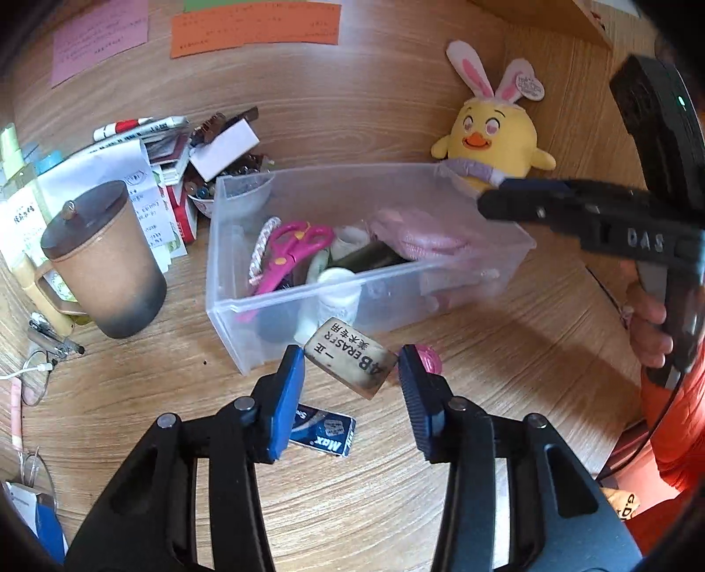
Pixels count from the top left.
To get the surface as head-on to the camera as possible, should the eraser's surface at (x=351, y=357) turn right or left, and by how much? Turn it right by 1°
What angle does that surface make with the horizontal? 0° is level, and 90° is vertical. 10°
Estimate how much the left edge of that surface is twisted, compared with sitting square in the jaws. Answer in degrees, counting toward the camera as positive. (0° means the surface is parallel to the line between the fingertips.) -1
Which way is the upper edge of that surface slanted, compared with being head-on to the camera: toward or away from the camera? Away
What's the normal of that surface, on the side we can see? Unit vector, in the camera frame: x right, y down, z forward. [-0.01, -0.56, -0.83]
